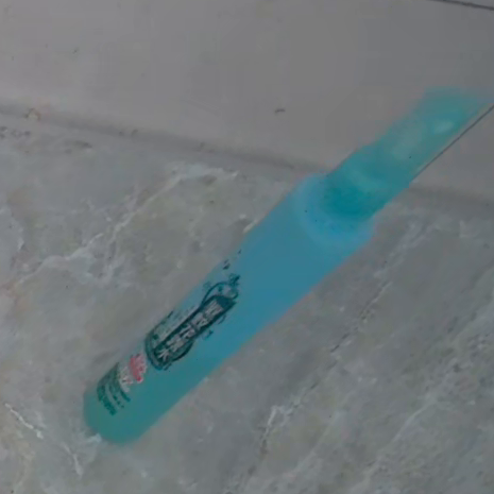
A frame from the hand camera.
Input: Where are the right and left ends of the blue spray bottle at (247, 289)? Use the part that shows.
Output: (466, 90) and (94, 430)
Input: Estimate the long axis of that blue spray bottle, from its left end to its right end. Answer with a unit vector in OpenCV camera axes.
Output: (0.53, -0.64, -0.56)
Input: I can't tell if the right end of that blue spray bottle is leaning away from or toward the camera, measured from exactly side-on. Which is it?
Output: toward the camera
